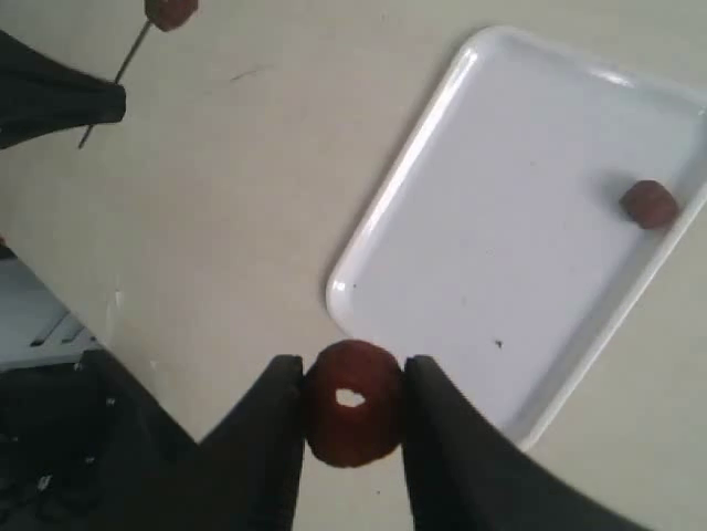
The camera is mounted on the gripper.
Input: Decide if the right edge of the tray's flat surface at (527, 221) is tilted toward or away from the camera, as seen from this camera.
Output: Toward the camera.
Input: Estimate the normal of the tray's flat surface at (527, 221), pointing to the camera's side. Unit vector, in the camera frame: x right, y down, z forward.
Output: x=-0.56, y=-0.10, z=-0.82
